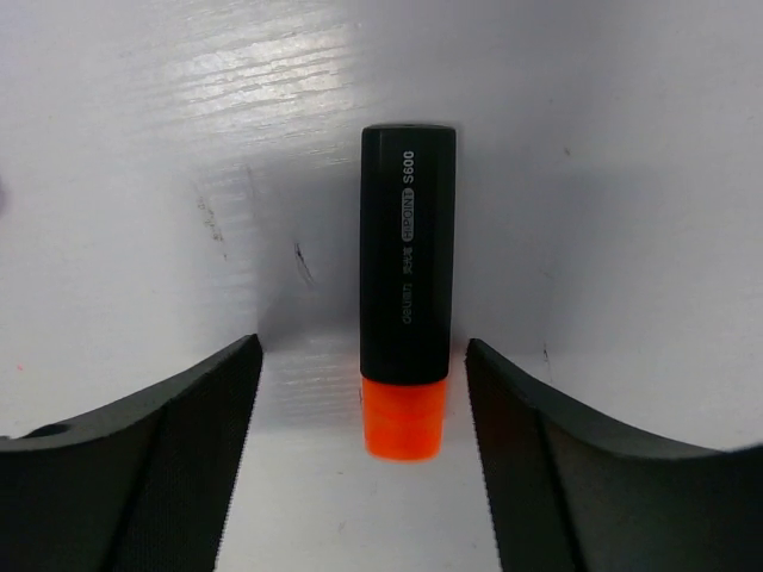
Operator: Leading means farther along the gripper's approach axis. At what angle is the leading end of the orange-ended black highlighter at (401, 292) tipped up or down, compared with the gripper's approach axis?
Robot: 61 degrees up
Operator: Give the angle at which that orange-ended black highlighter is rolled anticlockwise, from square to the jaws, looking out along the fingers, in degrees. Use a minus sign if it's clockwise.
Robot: 2
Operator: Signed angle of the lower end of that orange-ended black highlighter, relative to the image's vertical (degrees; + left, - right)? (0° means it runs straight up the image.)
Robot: 0
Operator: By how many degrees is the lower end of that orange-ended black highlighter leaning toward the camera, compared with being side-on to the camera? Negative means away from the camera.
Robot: -25
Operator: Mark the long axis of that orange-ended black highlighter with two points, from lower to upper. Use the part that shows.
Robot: (402, 460) and (401, 124)
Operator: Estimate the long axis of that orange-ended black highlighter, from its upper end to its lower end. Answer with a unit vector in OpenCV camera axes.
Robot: x=0.02, y=0.93, z=0.36
